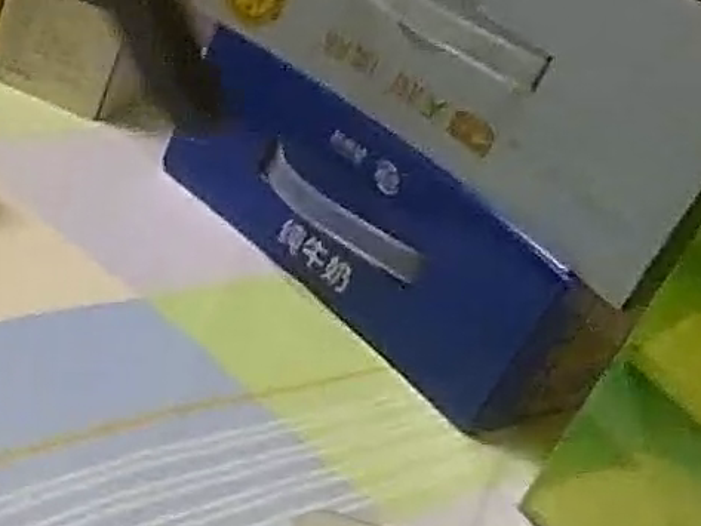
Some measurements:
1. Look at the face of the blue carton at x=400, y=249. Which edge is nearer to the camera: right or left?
Right
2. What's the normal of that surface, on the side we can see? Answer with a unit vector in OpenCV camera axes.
(-0.61, 0.03, -0.80)
